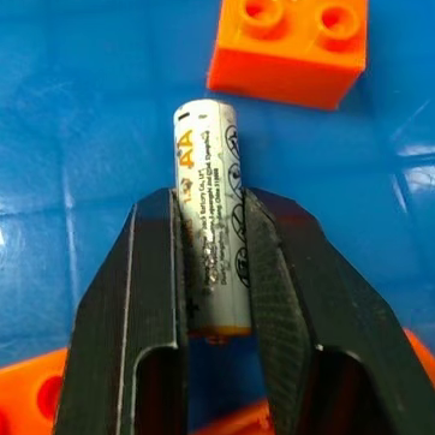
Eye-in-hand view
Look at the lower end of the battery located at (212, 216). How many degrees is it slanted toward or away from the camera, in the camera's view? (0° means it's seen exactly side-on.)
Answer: toward by 20 degrees
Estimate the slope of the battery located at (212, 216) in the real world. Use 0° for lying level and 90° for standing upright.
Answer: 3 degrees
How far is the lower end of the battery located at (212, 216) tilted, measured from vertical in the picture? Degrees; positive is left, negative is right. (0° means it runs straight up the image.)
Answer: -6
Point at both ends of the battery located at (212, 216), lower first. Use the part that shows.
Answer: (225, 339) and (199, 99)
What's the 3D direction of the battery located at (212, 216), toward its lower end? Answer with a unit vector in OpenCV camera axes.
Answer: [0.10, 0.94, -0.33]
